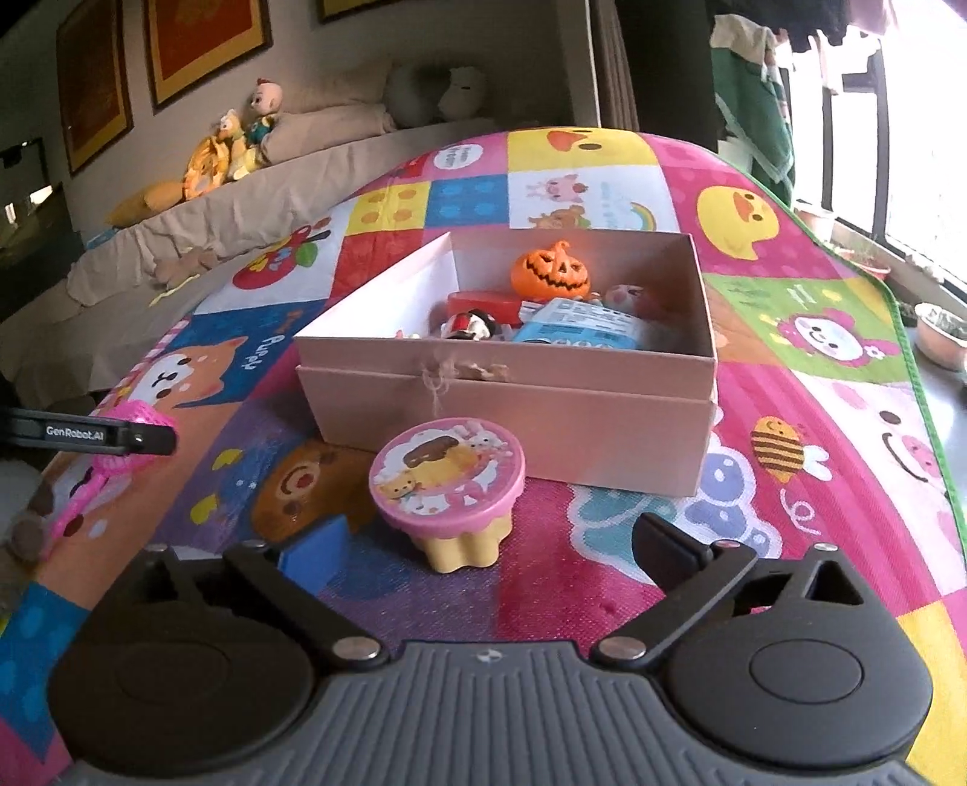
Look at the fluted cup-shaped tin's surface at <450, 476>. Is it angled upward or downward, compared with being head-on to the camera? up
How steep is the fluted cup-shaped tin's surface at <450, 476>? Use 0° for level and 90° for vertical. 6 degrees
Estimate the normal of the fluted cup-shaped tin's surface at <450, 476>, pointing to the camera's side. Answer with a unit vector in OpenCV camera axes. (-0.05, -0.80, -0.60)
